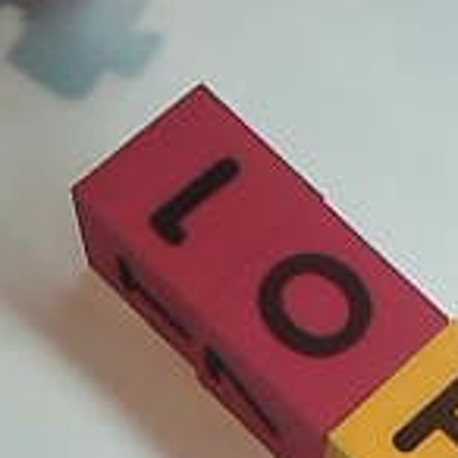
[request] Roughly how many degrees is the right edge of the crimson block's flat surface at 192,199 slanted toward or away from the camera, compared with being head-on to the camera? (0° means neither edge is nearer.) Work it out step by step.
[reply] Normal (right, down, forward): x=-0.03, y=-0.43, z=-0.90
Result: 4 deg toward
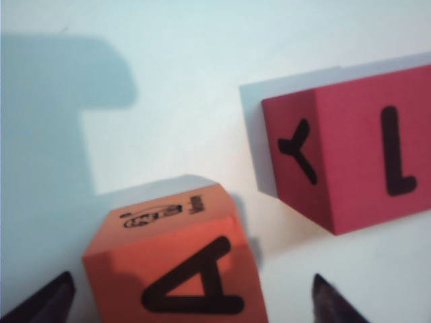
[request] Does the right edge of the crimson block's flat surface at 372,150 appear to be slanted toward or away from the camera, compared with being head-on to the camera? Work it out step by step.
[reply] Normal (right, down, forward): x=0.14, y=0.11, z=-0.98
Result: away
